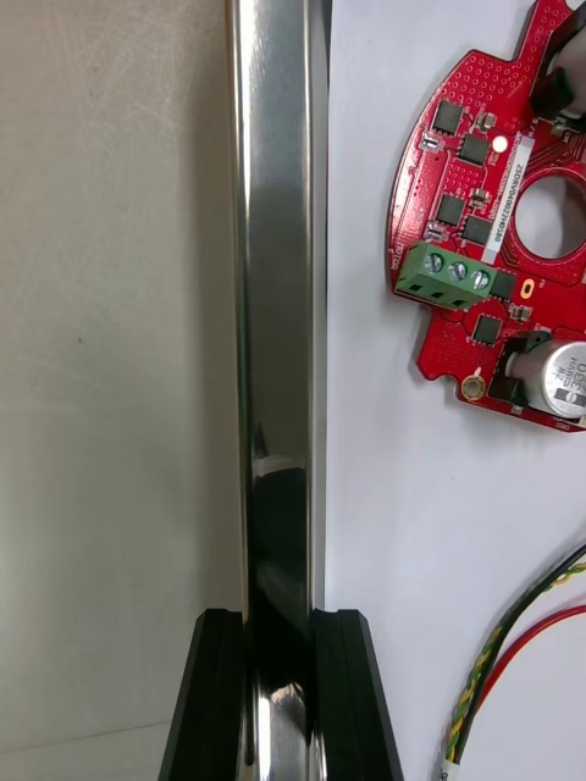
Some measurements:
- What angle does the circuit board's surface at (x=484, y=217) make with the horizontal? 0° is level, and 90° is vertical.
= 4°.
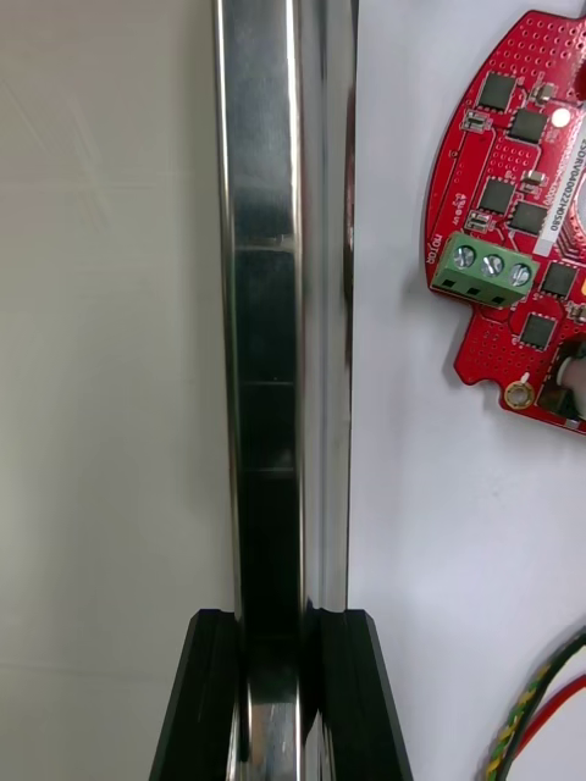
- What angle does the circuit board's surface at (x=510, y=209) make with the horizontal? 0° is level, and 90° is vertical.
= 1°.
